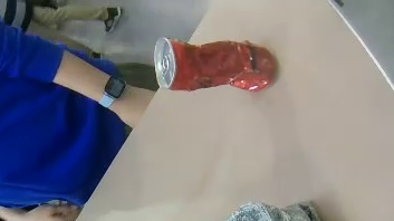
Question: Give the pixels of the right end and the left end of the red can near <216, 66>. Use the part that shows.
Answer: <278, 69> and <154, 66>

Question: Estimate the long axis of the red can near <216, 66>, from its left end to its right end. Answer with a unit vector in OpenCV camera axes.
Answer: [0.85, -0.07, 0.52]

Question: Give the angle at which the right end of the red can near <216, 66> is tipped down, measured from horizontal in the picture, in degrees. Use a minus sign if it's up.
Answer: 1

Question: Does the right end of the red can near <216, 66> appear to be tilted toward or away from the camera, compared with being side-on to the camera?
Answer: away

